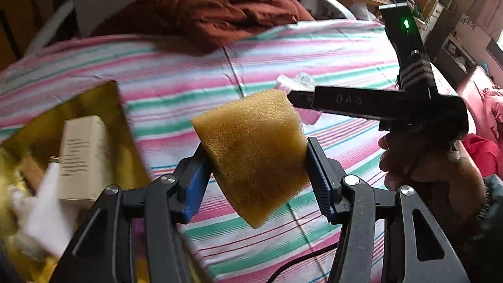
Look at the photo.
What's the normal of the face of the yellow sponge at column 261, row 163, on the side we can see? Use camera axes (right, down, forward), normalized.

[0.28, 0.16, -0.95]

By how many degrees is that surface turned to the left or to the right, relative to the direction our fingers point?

right by 19 deg

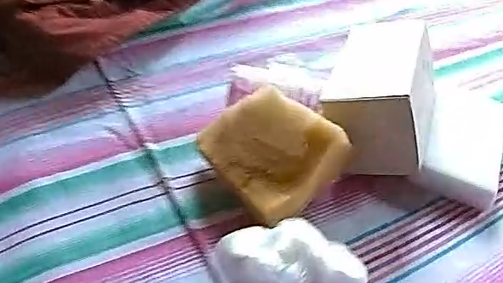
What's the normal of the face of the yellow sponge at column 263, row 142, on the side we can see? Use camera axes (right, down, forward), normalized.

[-0.39, -0.40, -0.83]

